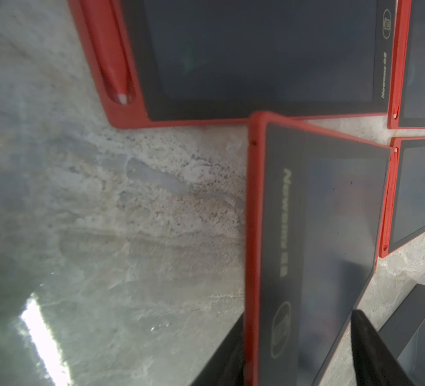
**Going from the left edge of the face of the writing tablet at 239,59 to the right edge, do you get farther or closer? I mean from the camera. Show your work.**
Normal (right, down, forward): (0.28, 0.20, -0.94)
Result: Farther

